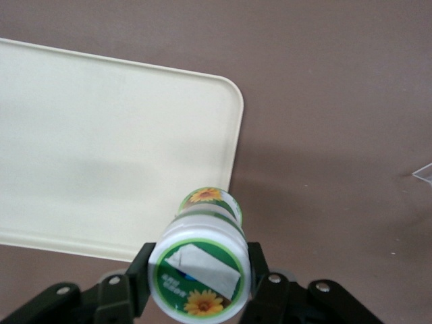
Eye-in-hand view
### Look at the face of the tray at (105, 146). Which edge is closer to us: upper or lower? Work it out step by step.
Normal (right, down, forward): [0.00, 0.25, -0.97]
Result: The upper edge

